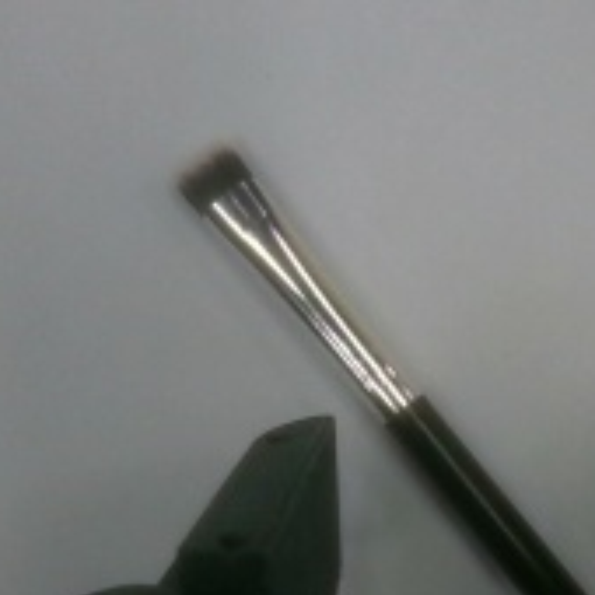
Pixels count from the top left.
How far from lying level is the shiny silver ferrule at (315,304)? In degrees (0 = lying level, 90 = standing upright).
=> 1 degree
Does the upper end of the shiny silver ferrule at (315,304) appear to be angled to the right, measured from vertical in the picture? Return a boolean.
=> false
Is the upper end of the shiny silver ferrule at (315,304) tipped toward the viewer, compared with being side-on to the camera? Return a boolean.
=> false
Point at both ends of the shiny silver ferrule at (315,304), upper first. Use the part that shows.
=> (221,191) and (402,409)
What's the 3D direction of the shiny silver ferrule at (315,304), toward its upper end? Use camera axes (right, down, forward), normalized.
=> [-0.62, -0.76, 0.20]
